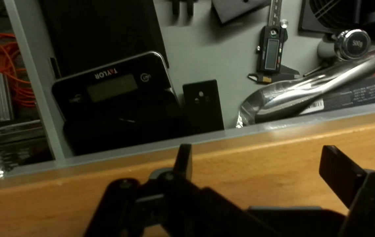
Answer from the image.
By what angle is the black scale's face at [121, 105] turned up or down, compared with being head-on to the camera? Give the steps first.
Normal (right, down, forward): x=-0.02, y=0.16, z=-0.99
Result: down by 6°
